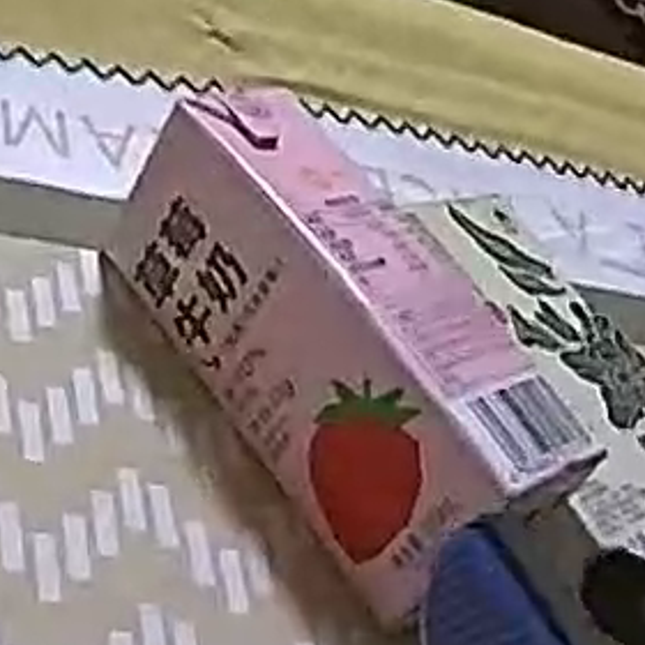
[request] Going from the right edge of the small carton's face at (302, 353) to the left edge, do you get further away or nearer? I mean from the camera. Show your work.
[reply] Normal (right, down, forward): [-0.62, 0.12, -0.78]
Result: further away
